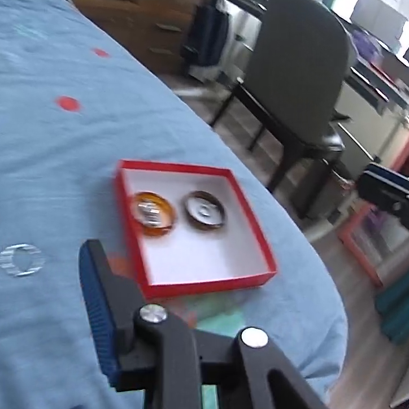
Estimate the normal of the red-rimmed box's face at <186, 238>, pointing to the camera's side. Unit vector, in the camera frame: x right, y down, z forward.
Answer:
x=0.45, y=-0.62, z=-0.64
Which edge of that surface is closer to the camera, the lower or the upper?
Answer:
the lower edge
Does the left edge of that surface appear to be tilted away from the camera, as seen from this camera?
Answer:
no
